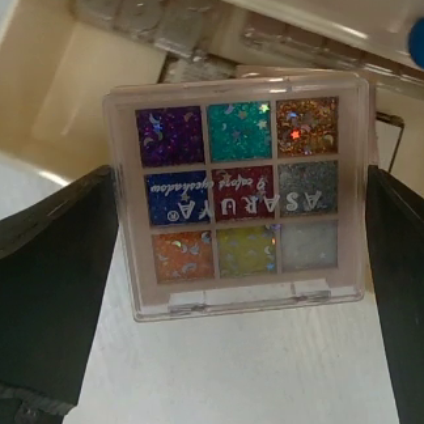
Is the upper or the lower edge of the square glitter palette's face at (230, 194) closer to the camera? upper
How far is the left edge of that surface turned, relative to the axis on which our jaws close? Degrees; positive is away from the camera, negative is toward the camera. -4
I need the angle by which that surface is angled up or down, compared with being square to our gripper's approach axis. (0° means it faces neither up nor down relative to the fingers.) up by 37°
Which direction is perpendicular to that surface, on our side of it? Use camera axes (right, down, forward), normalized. (-0.03, 0.39, -0.92)
